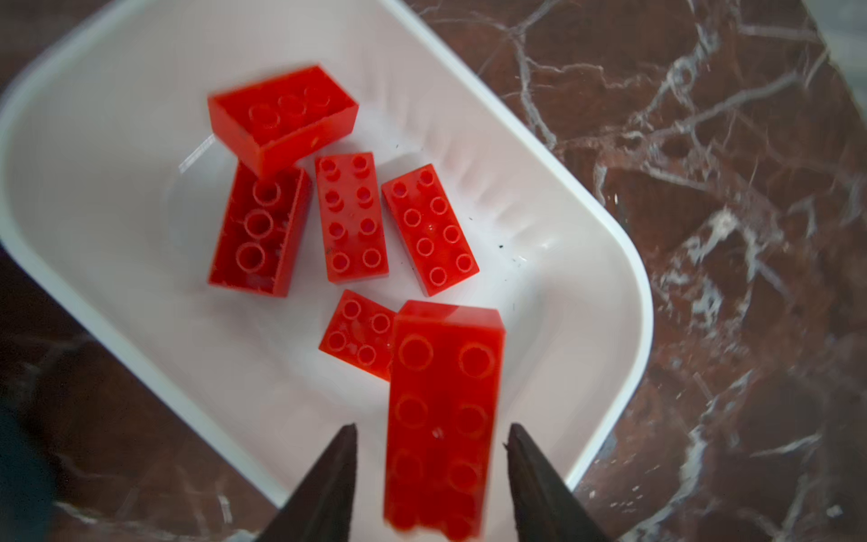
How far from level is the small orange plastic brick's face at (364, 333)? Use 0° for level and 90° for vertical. 2 deg.
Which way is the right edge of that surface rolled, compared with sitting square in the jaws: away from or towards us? Away.
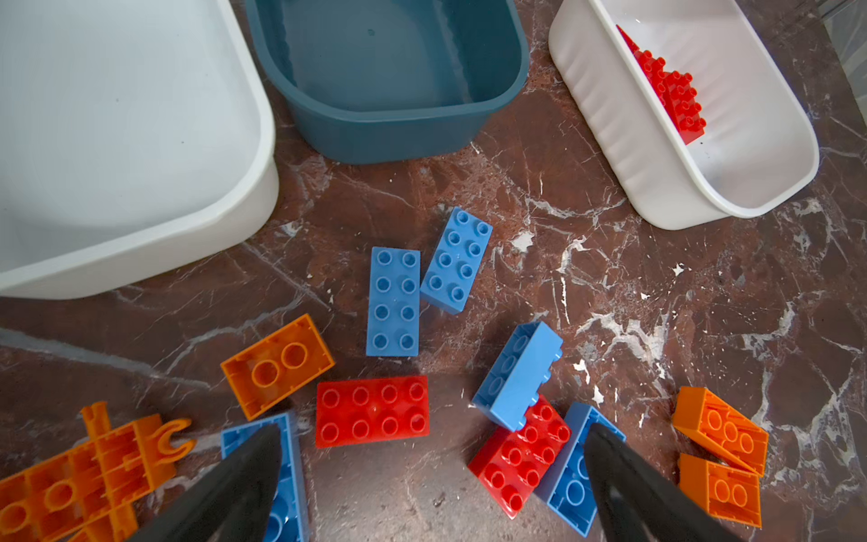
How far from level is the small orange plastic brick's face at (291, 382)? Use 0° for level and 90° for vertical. 5 deg.
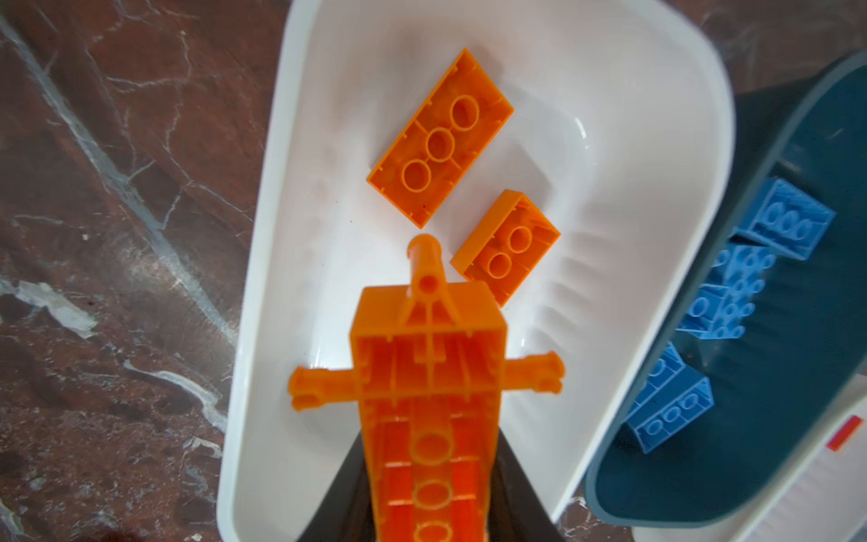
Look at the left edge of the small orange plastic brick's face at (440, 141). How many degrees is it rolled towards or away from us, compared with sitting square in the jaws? Towards by 10 deg.
